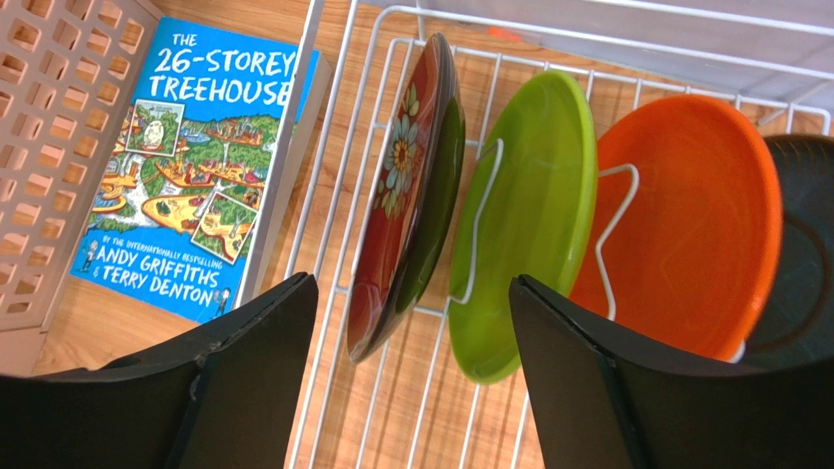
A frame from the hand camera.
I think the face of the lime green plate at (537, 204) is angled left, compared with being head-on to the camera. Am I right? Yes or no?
Yes
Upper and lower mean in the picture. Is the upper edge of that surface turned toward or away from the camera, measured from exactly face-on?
Away
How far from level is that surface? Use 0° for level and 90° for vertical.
71 deg
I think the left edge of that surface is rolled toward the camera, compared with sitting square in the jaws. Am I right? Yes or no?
No
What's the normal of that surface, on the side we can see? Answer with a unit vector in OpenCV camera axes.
x=-0.95, y=-0.19, z=-0.23
